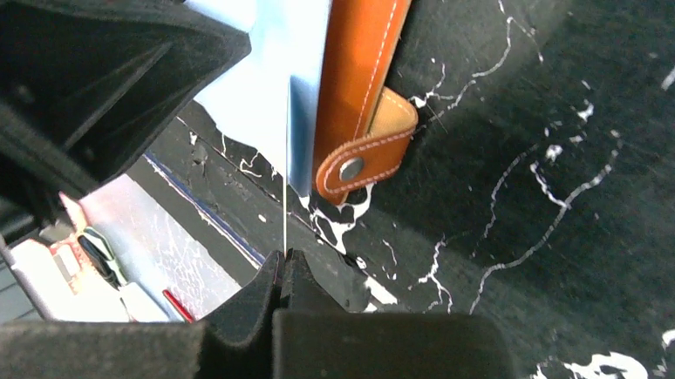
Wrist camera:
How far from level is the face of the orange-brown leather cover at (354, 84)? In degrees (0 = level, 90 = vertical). 13°
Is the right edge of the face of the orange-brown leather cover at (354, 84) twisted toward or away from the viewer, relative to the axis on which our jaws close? toward
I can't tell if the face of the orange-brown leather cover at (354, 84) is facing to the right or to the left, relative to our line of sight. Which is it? left
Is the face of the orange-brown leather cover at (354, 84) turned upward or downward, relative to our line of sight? down
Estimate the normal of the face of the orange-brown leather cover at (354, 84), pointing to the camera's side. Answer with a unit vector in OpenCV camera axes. (-0.44, 0.55, -0.71)
